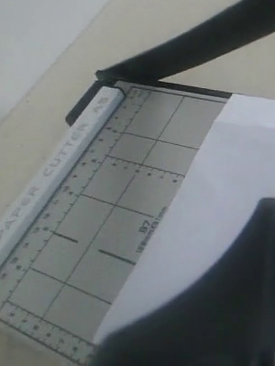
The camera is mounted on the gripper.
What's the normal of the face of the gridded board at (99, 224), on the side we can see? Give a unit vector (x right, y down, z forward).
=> (-0.48, -0.48, -0.74)
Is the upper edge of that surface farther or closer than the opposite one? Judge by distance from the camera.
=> farther
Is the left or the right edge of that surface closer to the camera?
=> right
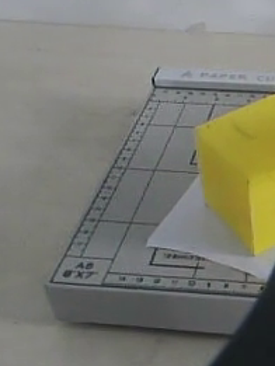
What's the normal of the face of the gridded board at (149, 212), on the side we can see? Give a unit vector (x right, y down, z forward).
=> (-0.17, -0.75, -0.64)
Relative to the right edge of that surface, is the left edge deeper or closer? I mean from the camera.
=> deeper
